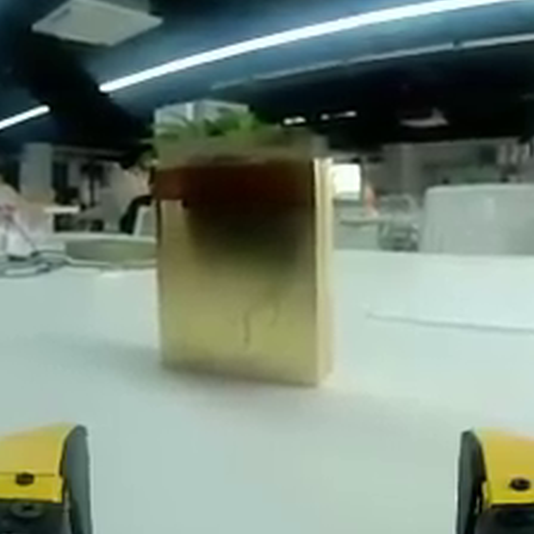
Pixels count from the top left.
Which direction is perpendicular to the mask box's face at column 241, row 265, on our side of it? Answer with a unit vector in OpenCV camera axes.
x=-0.37, y=0.14, z=-0.92

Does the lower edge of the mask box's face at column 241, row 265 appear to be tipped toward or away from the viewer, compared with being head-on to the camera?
Away from the viewer.

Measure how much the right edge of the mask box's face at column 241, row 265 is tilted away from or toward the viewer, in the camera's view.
25° toward the viewer.

